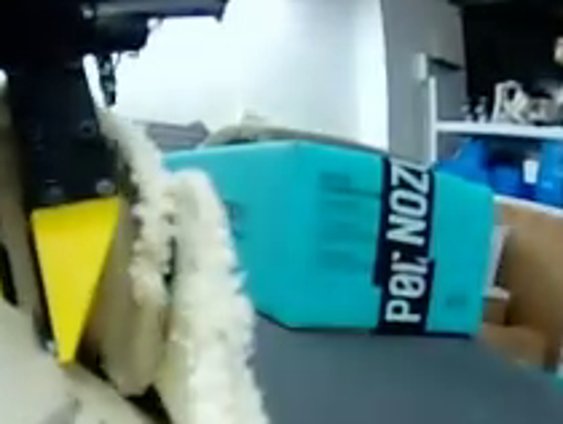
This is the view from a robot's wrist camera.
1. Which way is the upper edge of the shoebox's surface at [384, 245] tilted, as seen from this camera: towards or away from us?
towards us
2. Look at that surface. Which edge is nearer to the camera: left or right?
the left edge
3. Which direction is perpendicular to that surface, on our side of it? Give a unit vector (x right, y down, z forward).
[0.47, 0.08, -0.88]
